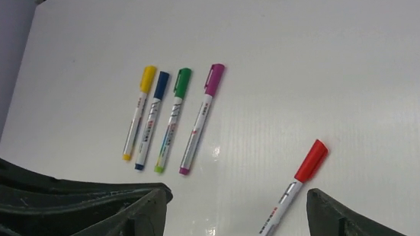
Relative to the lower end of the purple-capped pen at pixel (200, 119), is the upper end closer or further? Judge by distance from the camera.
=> further
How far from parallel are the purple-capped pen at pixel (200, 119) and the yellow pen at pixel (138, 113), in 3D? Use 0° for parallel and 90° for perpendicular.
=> 6 degrees
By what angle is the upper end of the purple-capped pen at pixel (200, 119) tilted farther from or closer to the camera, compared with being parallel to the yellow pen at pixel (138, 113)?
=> 4 degrees closer
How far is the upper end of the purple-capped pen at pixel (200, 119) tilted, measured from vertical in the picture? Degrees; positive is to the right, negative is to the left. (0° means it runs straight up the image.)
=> 18
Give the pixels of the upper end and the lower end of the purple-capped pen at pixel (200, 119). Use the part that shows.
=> (219, 63) and (182, 174)
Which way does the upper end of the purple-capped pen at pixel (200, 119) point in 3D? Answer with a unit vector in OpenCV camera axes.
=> x=0.31, y=-0.93, z=0.20
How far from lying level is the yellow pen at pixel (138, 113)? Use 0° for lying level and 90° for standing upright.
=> 1 degree
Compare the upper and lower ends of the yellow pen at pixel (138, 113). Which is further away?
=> upper
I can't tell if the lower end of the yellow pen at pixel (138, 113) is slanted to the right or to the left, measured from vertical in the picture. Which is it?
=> left
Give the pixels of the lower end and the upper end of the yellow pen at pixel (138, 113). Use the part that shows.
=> (125, 160) and (151, 65)
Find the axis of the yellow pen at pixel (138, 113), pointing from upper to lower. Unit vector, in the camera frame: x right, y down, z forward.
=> x=-0.23, y=0.94, z=-0.26
